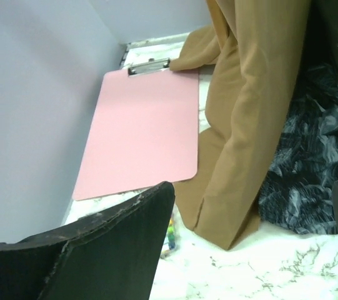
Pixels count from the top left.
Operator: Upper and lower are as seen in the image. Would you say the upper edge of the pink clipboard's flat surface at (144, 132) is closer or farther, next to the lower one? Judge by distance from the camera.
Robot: farther
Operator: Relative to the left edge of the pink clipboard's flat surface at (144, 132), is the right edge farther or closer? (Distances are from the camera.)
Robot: closer
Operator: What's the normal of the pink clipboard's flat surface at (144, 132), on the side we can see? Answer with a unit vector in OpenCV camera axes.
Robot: [-0.42, -0.52, -0.74]
